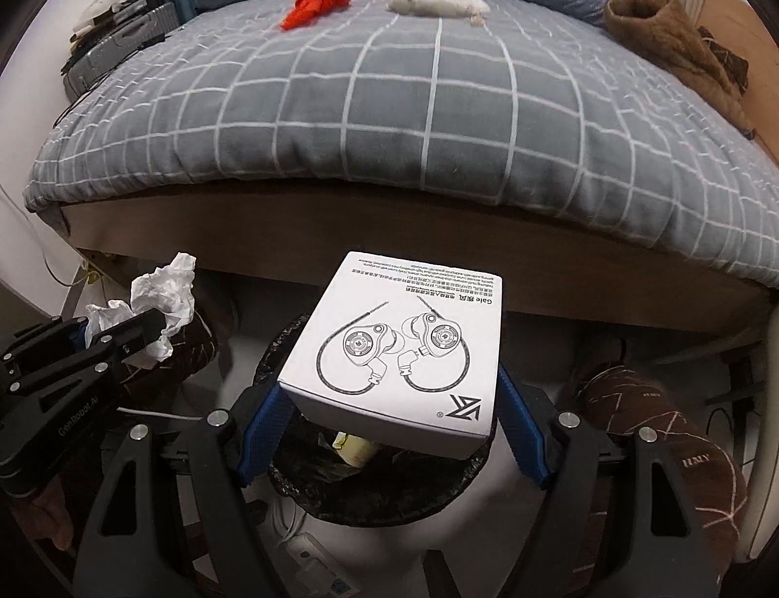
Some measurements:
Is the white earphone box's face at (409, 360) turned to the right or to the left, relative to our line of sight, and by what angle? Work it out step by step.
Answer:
Normal (right, down, forward): (-0.05, -0.64, -0.77)
Result: 0 deg
